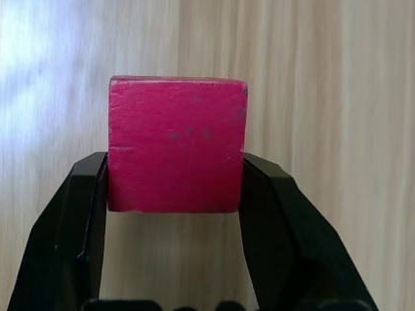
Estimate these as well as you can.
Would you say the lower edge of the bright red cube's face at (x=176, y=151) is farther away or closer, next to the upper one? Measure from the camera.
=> Farther away.
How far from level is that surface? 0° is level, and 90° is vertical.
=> 10 degrees.
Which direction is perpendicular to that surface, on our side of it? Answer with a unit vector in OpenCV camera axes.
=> [0.18, 0.21, -0.96]
